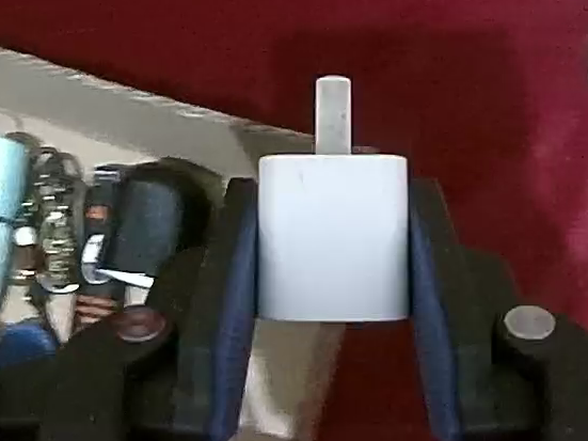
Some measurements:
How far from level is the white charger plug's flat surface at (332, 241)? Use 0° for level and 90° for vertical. 13 degrees
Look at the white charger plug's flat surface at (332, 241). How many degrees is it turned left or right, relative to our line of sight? left by 1 degree
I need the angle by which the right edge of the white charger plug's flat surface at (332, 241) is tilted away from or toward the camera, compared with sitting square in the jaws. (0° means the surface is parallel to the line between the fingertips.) toward by 1 degree
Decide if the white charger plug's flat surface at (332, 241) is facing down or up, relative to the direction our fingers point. up
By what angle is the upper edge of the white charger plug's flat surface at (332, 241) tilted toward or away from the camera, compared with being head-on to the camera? toward by 4 degrees
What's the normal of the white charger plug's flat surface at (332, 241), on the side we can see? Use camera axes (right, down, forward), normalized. (-0.08, 0.04, -1.00)
